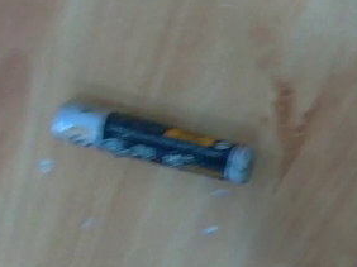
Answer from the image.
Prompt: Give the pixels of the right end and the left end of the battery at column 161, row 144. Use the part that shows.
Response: column 252, row 167 and column 53, row 118

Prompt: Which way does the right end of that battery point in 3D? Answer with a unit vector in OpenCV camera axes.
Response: (0.94, 0.23, -0.26)

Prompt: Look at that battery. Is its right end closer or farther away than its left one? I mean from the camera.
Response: closer

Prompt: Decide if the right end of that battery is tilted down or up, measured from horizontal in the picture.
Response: down

